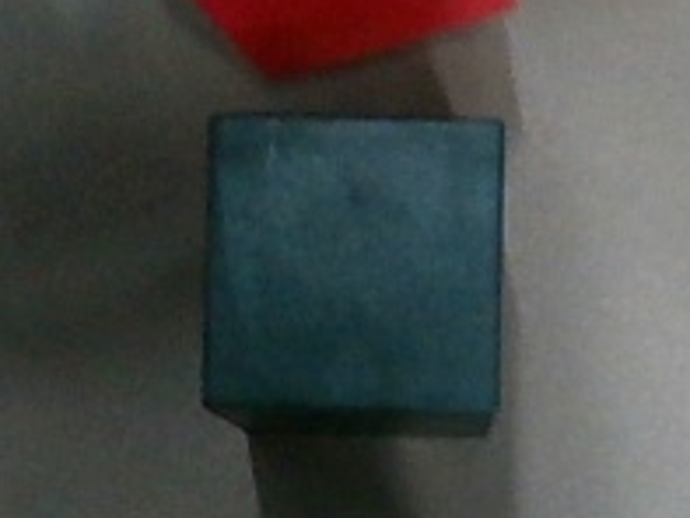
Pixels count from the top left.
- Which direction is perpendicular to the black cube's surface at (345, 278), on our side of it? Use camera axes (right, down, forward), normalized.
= x=-0.06, y=-0.18, z=-0.98
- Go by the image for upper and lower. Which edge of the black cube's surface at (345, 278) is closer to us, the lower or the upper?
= The lower edge
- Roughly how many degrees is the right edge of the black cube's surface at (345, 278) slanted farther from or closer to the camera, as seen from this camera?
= Closer to the camera by 4 deg
